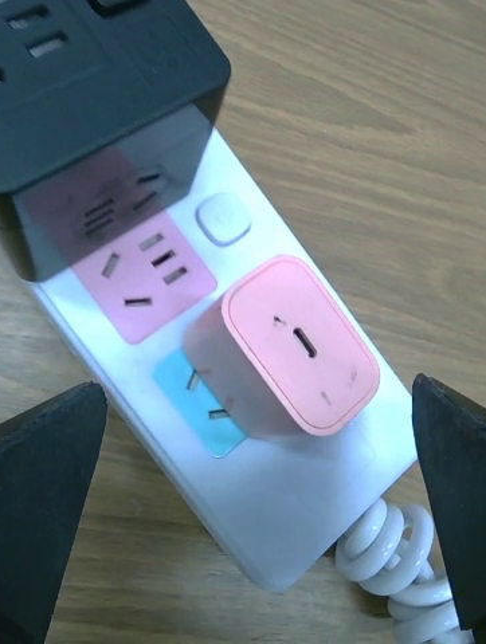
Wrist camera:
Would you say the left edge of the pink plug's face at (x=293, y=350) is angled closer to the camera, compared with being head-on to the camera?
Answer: Yes.
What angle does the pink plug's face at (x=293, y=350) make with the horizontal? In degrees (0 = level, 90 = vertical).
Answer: 1°.
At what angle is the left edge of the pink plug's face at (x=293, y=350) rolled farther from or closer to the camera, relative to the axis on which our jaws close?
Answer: 19° closer to the camera.
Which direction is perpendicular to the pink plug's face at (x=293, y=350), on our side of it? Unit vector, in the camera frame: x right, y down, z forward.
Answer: [0.26, -0.19, -0.95]
